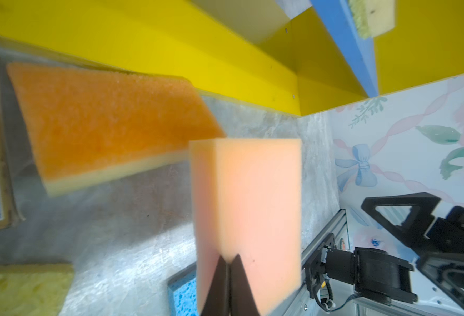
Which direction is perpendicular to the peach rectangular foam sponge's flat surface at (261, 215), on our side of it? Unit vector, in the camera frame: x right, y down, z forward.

(0.64, 0.03, -0.77)

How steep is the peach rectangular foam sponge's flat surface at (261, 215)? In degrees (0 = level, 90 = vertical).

10 degrees

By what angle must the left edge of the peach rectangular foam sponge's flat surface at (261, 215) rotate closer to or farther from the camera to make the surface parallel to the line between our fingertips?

turn it farther from the camera by 38 degrees

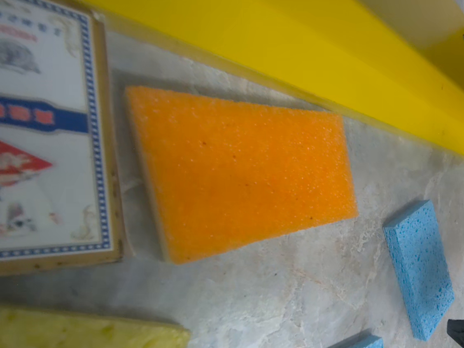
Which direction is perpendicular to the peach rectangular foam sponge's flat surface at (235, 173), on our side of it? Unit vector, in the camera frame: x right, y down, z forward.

(0.38, -0.18, -0.91)

